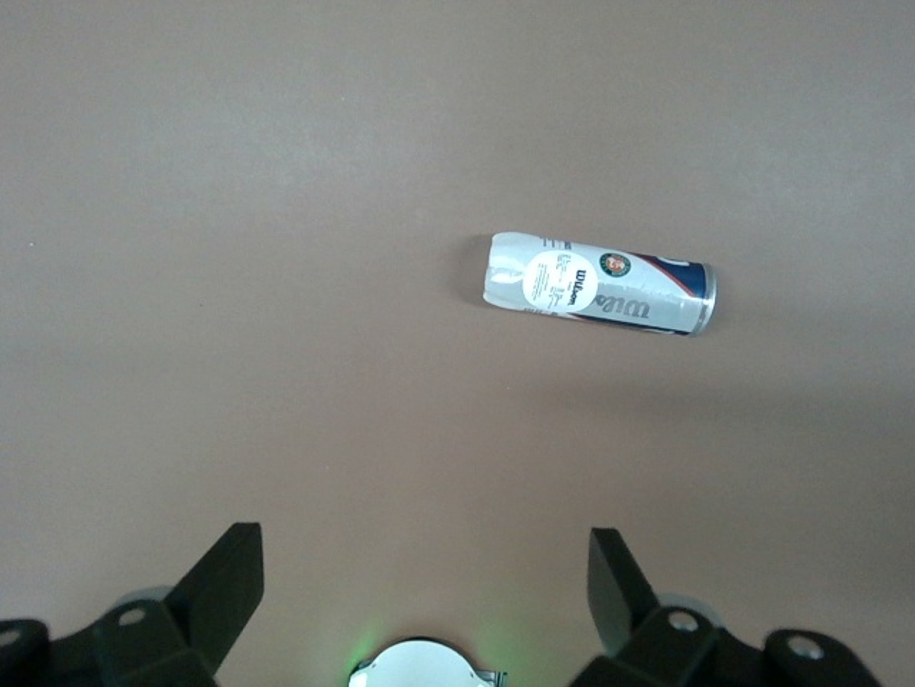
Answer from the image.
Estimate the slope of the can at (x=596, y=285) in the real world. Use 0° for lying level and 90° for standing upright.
1 degree
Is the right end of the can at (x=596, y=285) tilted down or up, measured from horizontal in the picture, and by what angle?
11 degrees down
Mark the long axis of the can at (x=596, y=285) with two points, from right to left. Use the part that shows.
(x=714, y=307) and (x=487, y=264)
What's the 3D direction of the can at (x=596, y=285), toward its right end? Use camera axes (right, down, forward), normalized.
[0.98, 0.19, 0.00]
